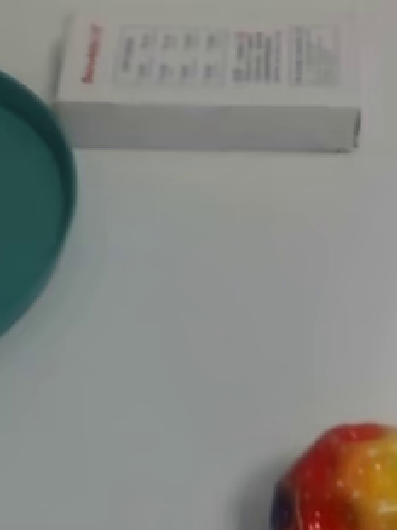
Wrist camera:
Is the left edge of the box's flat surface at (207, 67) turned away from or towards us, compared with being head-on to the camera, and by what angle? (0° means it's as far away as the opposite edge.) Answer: 2° towards us
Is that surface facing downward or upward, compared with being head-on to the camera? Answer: upward
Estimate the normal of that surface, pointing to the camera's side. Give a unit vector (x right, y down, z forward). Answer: x=0.02, y=-0.68, z=-0.73
